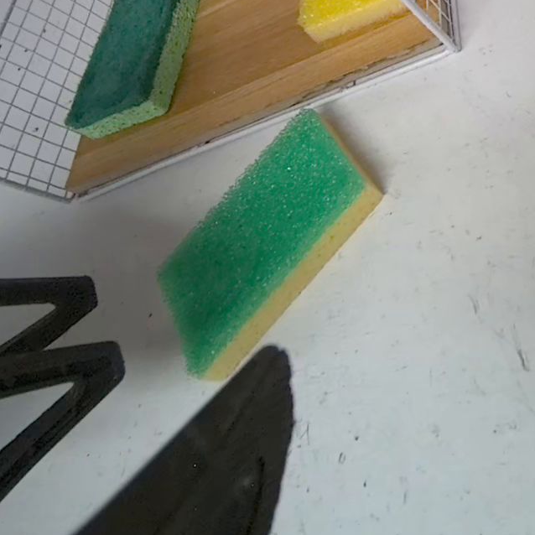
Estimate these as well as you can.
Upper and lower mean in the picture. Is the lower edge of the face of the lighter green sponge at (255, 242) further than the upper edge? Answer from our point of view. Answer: no
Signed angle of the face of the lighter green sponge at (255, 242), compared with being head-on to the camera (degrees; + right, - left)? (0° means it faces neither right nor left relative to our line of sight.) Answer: -46
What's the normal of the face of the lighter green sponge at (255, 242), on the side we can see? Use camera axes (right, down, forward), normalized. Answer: [-0.68, -0.24, -0.70]
